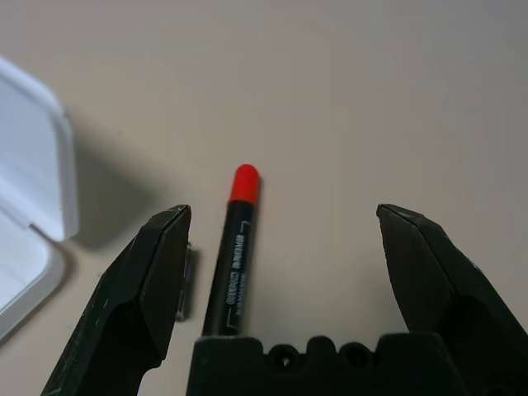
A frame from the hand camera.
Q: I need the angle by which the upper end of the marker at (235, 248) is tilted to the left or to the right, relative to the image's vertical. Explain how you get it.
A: Ends: upper (249, 164); lower (219, 338)
Result: 10° to the right
